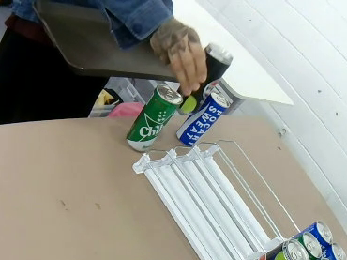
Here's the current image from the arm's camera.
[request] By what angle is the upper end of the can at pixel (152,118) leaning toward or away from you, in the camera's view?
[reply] Toward by 32°.
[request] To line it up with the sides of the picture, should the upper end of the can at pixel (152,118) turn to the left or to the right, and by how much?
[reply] Turn it left by 34°.
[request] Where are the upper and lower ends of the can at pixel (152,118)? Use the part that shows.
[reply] (173,89) and (132,148)
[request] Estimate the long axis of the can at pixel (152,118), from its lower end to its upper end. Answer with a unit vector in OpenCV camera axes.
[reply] x=0.51, y=-0.69, z=-0.51
